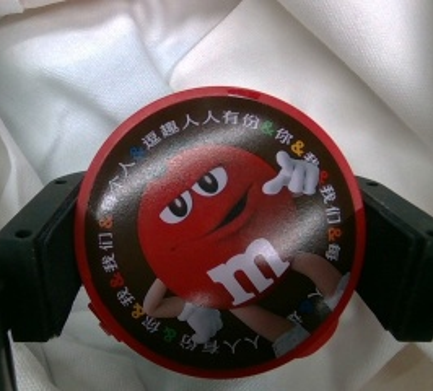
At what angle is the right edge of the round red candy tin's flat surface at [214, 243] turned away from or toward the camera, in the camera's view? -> 3° away from the camera
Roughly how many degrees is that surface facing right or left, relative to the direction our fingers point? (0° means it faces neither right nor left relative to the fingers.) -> 1° left
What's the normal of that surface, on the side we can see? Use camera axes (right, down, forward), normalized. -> x=0.05, y=-0.01, z=-1.00
